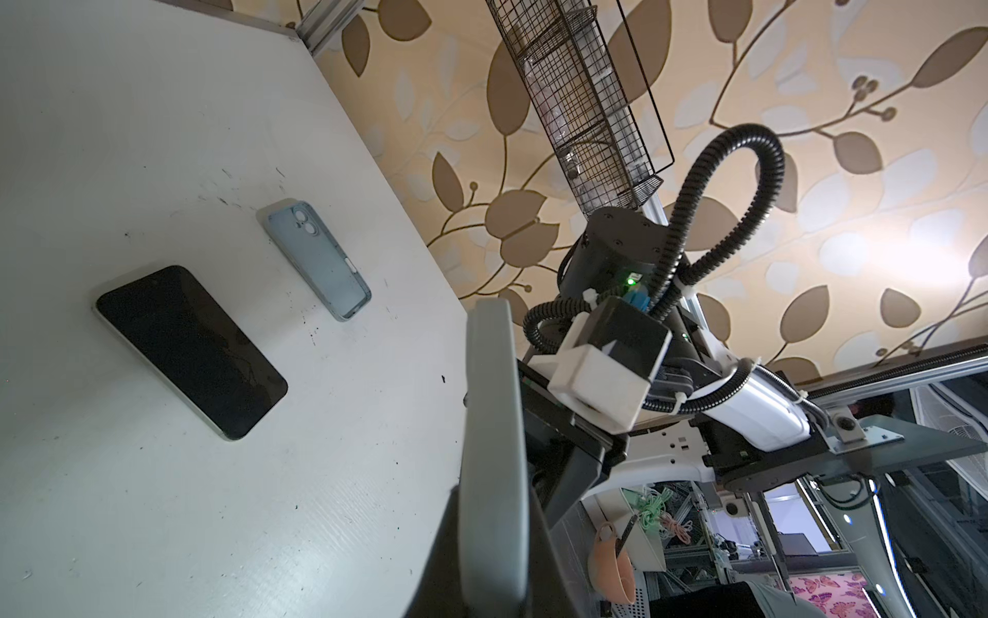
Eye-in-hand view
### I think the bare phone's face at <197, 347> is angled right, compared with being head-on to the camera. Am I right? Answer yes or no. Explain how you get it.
Normal (right, down, forward): x=0.84, y=-0.34, z=-0.42
Result: yes

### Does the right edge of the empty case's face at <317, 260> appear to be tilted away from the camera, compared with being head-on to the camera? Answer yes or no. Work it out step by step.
Normal (right, down, forward): x=0.84, y=-0.36, z=-0.40
Result: yes

